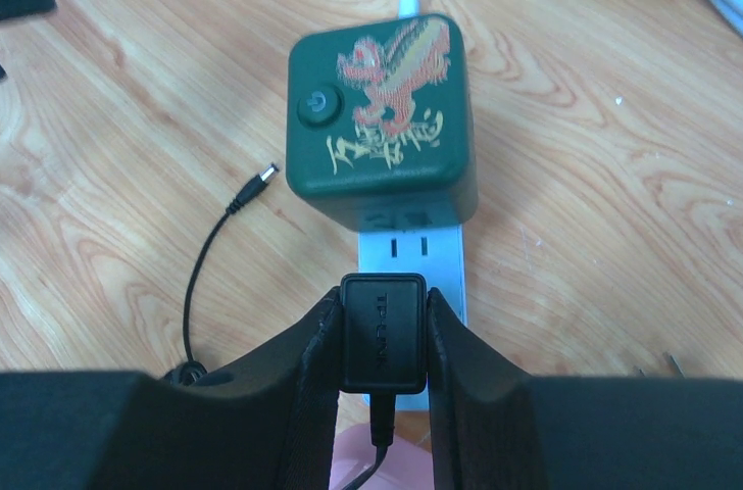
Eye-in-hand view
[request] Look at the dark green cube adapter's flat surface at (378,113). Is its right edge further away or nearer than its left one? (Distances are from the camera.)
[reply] nearer
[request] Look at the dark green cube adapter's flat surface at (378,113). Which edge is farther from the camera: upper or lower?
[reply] upper
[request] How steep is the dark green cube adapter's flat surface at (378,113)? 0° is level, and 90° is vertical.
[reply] 1 deg
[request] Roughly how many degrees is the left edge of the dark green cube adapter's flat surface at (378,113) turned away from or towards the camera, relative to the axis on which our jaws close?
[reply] 11 deg away
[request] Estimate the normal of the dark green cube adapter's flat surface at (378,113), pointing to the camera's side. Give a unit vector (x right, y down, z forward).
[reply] [-0.26, -0.15, -0.95]
